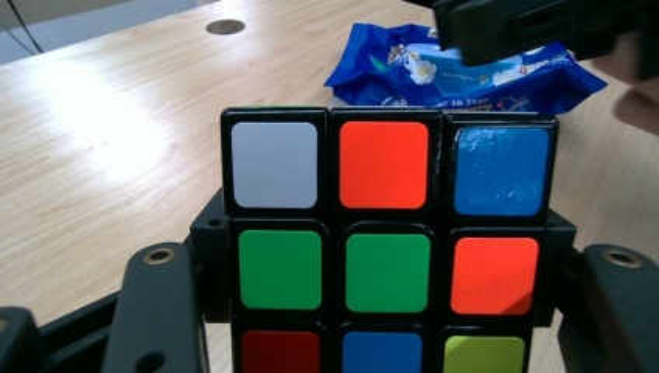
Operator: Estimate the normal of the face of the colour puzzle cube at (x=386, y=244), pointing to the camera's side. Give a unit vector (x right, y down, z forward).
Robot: (-0.06, 0.13, -0.99)
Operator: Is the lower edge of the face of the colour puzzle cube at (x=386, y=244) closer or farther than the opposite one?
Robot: farther
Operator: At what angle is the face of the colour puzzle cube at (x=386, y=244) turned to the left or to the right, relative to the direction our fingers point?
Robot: to the left by 3°
